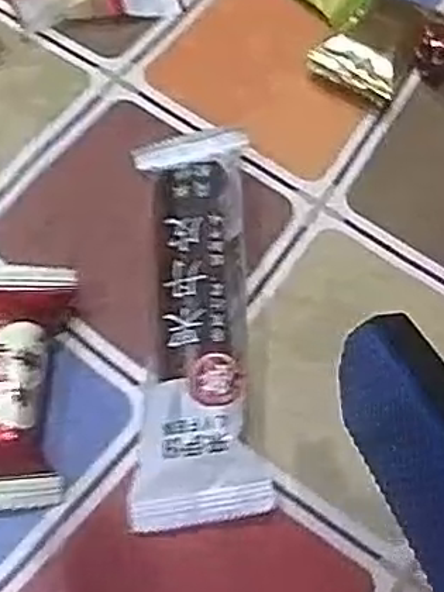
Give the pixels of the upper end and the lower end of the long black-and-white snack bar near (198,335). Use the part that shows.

(199,131) and (189,537)

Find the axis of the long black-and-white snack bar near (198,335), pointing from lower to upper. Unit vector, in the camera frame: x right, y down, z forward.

[-0.01, -0.92, 0.40]

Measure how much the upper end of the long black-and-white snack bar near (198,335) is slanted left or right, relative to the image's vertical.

1 degree right

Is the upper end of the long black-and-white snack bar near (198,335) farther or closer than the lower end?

farther

